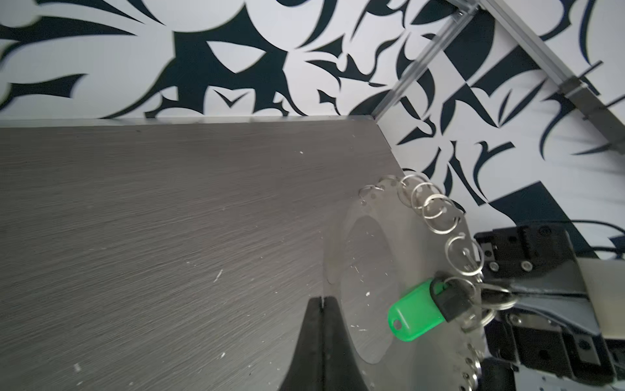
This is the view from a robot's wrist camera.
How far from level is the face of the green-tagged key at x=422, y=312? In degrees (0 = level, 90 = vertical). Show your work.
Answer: Normal (right, down, forward): x=-0.54, y=-0.10, z=-0.84
Up: x=0.42, y=-0.44, z=-0.79
Result: 61 deg
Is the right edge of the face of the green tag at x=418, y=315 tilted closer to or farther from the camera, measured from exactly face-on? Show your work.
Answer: Normal (right, down, forward): x=-0.54, y=-0.11, z=-0.83
Result: closer
